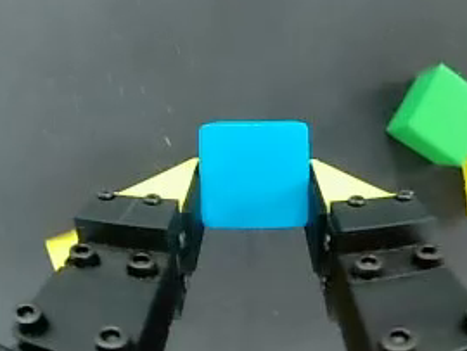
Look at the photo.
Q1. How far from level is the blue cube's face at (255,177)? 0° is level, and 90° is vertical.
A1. 3 deg

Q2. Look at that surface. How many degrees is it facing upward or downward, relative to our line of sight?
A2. down by 6 deg

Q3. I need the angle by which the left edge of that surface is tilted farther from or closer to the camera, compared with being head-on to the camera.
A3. farther by 3 deg

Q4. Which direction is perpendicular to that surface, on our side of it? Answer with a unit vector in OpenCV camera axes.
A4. x=-0.11, y=0.10, z=-0.99

